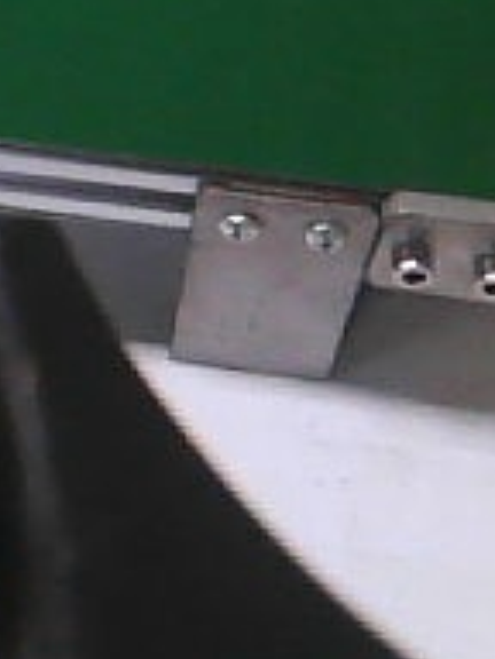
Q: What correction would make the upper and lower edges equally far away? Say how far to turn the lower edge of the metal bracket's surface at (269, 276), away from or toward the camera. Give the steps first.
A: Normal (right, down, forward): (-0.07, 0.88, -0.47)
Result: turn it toward the camera by 60°
